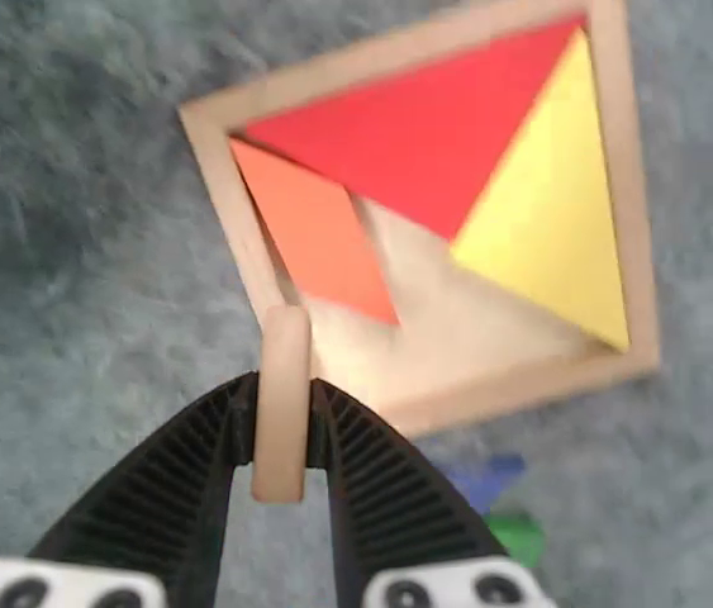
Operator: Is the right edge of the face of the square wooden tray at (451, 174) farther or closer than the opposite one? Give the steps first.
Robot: Normal (right, down, forward): (0.10, 0.36, -0.93)
Result: Farther
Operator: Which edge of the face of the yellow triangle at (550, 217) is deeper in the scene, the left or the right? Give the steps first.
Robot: Normal (right, down, forward): (0.12, 0.36, -0.93)
Result: Right
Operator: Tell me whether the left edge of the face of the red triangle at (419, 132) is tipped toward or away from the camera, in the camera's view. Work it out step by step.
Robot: Normal (right, down, forward): (0.10, 0.34, -0.94)
Result: Toward
